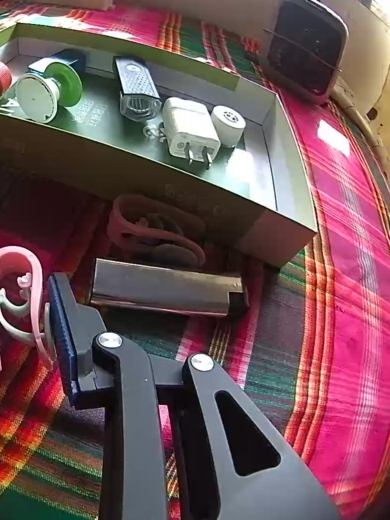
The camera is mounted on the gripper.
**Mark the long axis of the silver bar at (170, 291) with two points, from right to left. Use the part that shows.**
(247, 301) and (92, 278)

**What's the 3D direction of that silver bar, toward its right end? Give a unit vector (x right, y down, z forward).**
[0.91, 0.16, 0.39]

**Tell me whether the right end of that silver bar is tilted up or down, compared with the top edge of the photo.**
down

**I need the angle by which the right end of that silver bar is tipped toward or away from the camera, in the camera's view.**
away from the camera by 21 degrees

